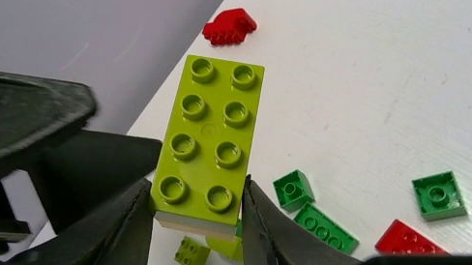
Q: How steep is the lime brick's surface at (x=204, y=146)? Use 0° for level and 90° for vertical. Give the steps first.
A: Normal (right, down, forward): x=0.06, y=-0.42, z=-0.91
Up: x=-0.57, y=-0.41, z=-0.71
Result: 39°
